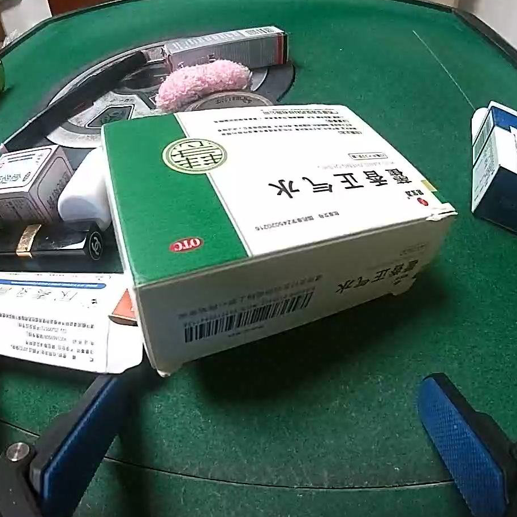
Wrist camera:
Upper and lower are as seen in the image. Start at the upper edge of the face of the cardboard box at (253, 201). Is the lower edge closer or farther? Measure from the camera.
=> Closer
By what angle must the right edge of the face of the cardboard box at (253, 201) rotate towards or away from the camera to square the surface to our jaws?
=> Turn it towards the camera by 5°
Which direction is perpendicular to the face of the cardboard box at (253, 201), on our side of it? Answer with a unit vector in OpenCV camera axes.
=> (0.07, -0.65, -0.76)
